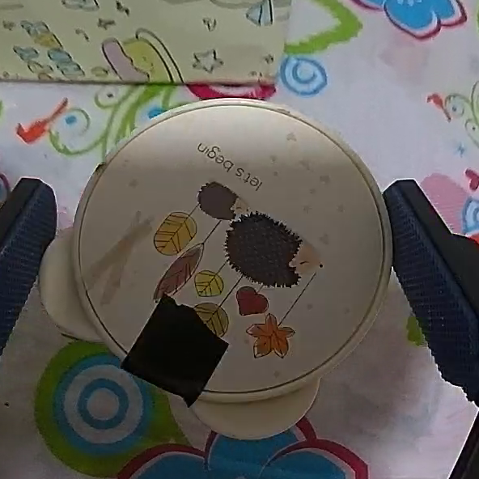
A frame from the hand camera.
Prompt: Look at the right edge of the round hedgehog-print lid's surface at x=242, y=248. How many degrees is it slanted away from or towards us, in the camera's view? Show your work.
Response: Normal (right, down, forward): (0.04, -0.25, -0.97)
Result: Away by 2°.

